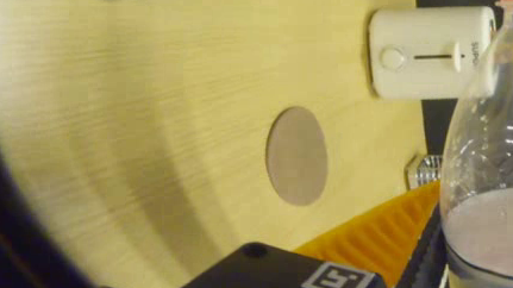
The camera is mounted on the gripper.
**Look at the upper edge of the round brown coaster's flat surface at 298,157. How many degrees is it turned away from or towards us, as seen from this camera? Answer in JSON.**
{"direction": "towards", "degrees": 3}

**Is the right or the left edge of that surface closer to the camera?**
The left edge

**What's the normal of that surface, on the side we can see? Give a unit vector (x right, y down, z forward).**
x=0.73, y=0.04, z=-0.68

